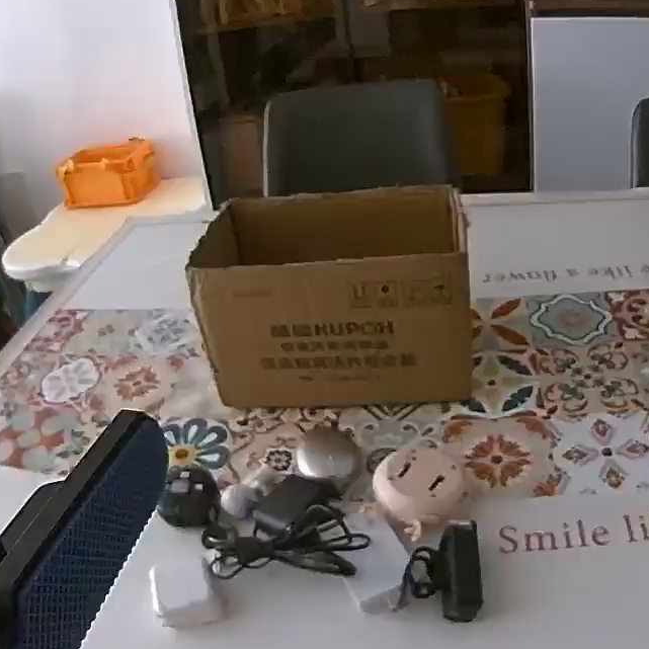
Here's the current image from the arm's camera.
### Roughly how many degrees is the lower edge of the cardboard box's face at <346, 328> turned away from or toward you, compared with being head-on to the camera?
Away from me by 35 degrees

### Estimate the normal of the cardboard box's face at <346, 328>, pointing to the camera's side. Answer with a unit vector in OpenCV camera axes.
[-0.11, 0.57, -0.81]

